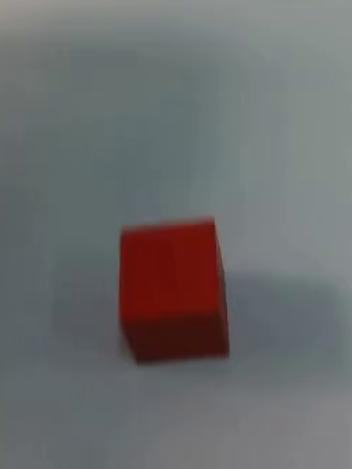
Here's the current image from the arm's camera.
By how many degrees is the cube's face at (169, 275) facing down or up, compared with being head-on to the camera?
29° up
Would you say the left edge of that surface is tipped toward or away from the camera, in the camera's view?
away
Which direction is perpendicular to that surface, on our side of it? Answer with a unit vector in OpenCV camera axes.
(-0.18, -0.51, -0.84)
